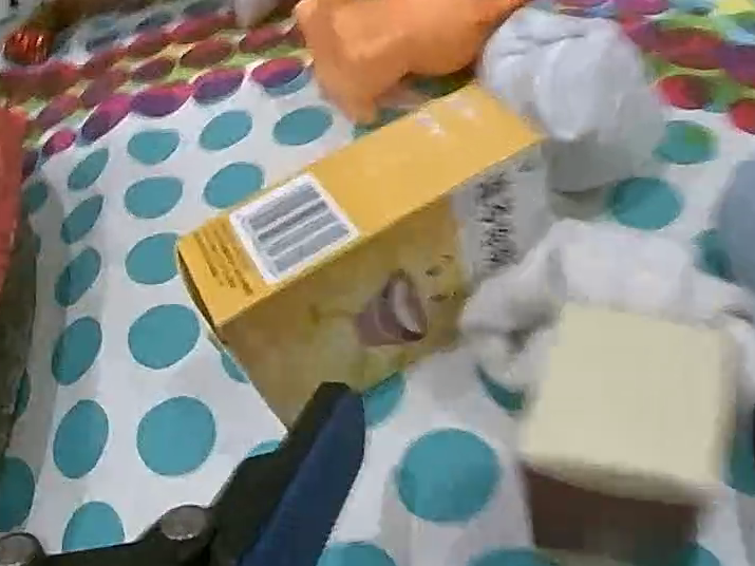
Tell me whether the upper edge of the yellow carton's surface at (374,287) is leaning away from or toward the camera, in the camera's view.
Toward the camera
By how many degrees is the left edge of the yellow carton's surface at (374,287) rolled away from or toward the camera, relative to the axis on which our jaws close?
39° toward the camera
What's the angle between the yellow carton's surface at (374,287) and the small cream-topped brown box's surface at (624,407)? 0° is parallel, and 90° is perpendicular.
87°
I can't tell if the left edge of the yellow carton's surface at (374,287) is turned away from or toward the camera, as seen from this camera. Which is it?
Toward the camera
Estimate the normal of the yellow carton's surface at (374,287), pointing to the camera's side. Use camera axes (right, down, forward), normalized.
[0.46, 0.58, -0.67]
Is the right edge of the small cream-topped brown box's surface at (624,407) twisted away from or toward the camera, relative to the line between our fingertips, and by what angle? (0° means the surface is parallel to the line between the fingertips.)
1° toward the camera
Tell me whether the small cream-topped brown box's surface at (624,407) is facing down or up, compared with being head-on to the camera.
Up
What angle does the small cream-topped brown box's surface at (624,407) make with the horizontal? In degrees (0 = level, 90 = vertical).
1°
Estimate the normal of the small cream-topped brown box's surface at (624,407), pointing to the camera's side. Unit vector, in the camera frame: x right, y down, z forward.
[-0.20, -0.63, -0.75]
